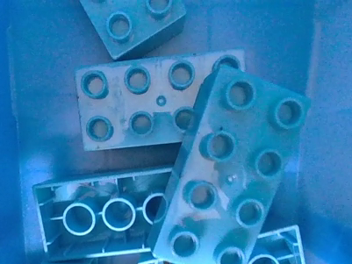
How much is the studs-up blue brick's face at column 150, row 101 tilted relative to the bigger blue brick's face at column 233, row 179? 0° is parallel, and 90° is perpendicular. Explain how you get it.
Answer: Normal (right, down, forward): [0.01, 0.01, -1.00]
Other normal: [0.06, -0.07, -1.00]
Result: 6 deg
